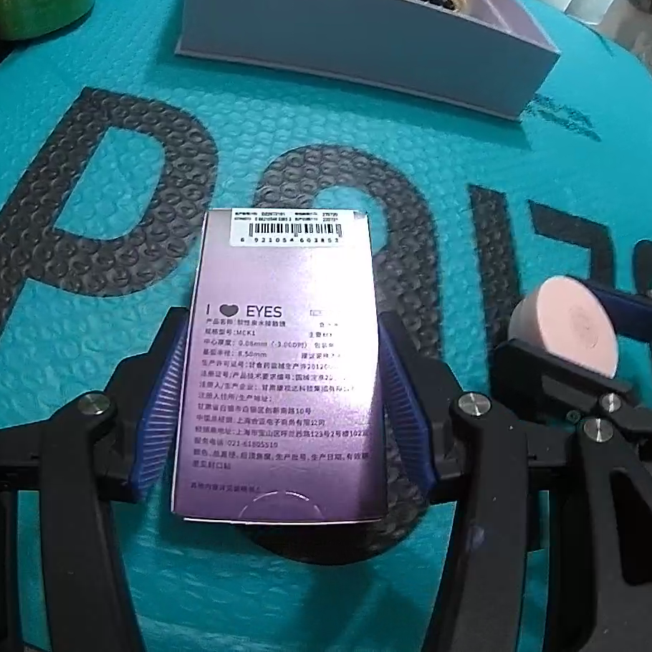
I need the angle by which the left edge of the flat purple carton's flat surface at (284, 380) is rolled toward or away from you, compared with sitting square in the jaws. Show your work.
Normal (right, down, forward): x=0.14, y=-0.35, z=-0.93
Line between the fingertips: x=0.99, y=-0.01, z=0.12
Result: 2 degrees toward
